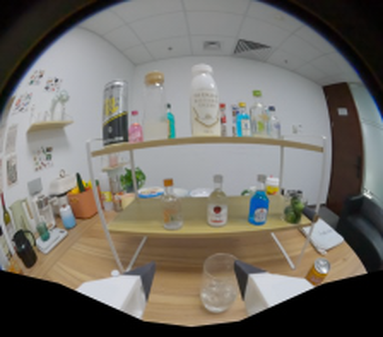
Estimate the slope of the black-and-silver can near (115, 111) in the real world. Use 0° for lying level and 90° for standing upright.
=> 89 deg
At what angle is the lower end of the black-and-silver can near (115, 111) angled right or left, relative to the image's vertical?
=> left by 2 deg
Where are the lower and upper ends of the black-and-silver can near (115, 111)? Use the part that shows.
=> (115, 142) and (117, 80)
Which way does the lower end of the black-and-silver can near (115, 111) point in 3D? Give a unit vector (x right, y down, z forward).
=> [0.04, 0.99, 0.14]
